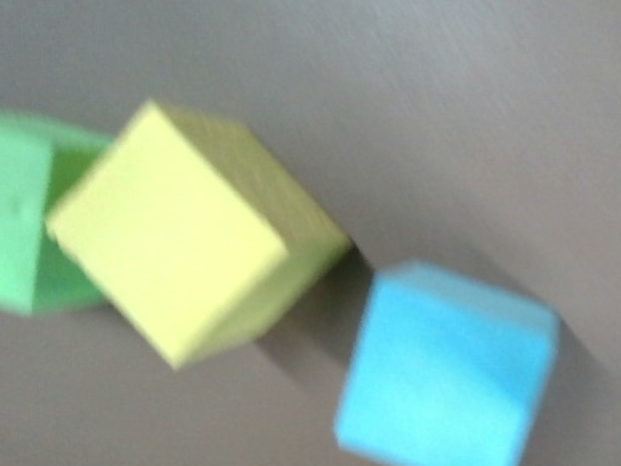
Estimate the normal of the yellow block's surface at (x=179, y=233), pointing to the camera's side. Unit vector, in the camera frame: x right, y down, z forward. [-0.38, 0.04, -0.93]
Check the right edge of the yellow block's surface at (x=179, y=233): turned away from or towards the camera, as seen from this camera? Towards.
